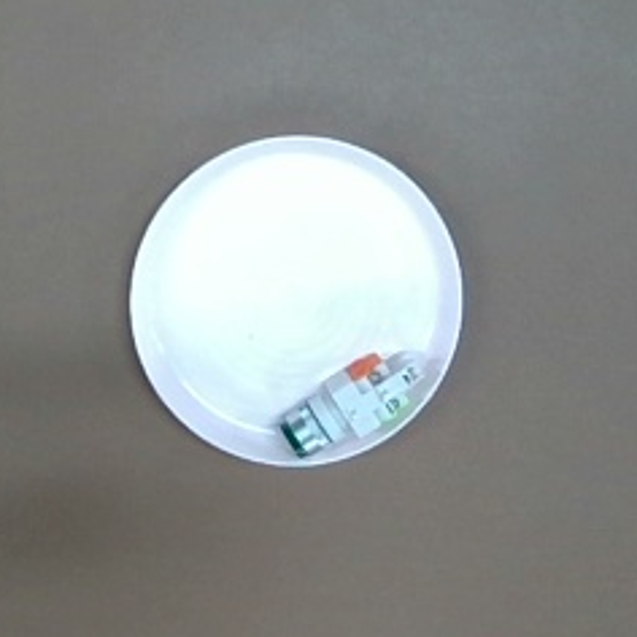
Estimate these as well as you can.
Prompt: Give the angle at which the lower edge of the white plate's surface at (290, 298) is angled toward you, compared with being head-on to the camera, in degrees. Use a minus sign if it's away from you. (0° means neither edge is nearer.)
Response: -6

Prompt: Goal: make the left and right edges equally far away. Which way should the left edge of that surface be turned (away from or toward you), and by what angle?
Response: turn it away from me by 5 degrees

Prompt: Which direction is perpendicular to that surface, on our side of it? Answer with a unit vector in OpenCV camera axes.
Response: x=0.11, y=0.13, z=-0.99

